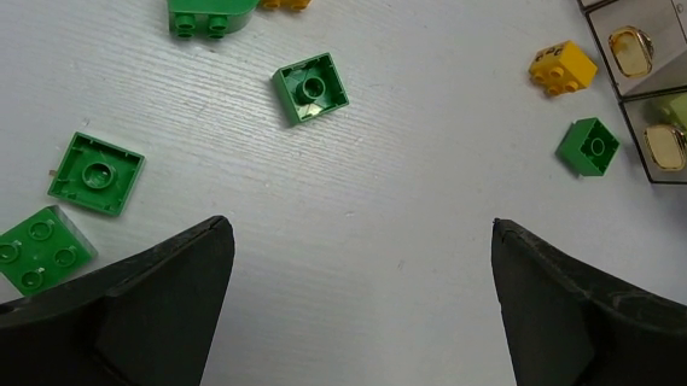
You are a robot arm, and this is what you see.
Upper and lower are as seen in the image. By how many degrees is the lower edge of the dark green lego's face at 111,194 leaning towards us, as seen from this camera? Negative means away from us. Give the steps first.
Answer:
Normal (right, down, forward): x=0.24, y=-0.05, z=-0.97
Result: 3
